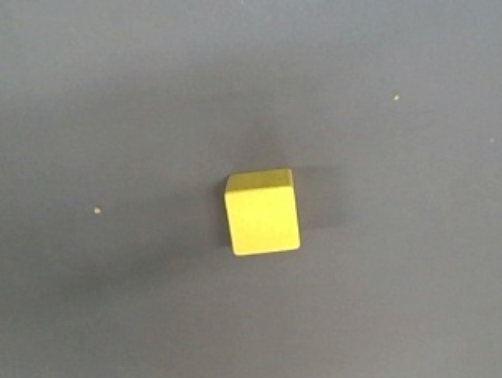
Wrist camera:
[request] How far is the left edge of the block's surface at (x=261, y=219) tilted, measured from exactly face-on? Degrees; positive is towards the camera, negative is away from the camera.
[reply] -4
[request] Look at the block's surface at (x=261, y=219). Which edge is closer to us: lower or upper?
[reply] The upper edge.
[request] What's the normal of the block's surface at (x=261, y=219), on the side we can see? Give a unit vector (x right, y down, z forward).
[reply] [-0.09, 0.28, -0.96]
